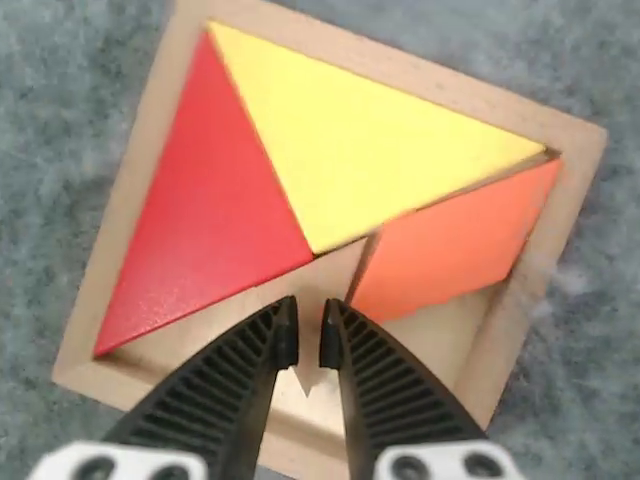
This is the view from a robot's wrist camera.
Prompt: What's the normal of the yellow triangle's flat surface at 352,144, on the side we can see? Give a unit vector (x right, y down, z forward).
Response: [-0.05, 0.03, -1.00]

